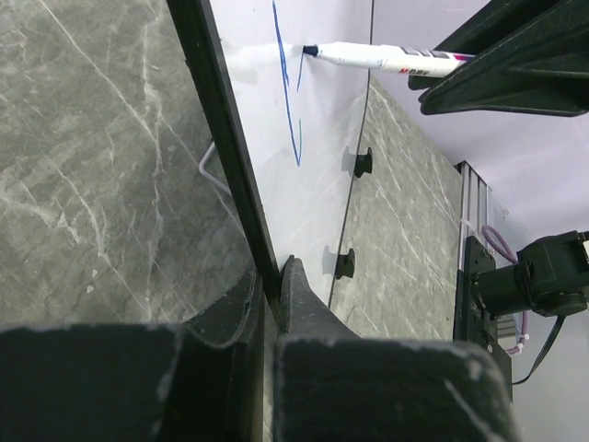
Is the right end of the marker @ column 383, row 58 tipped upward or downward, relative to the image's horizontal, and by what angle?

7° down

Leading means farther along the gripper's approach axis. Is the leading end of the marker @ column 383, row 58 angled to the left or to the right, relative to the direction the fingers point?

Right

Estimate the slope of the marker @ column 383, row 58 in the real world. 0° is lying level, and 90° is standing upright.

20°

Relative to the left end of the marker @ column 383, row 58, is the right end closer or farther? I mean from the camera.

Farther

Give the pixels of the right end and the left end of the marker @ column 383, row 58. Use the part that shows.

column 470, row 68 and column 303, row 49

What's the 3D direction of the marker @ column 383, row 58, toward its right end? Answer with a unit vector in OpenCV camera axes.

[0.94, -0.06, 0.35]

